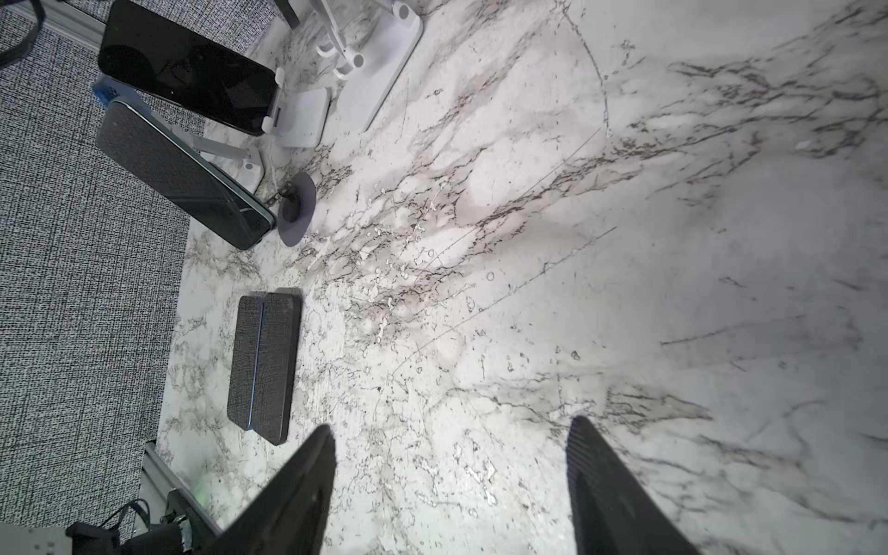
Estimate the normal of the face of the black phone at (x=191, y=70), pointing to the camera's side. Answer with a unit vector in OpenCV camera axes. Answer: [0.39, 0.15, -0.91]
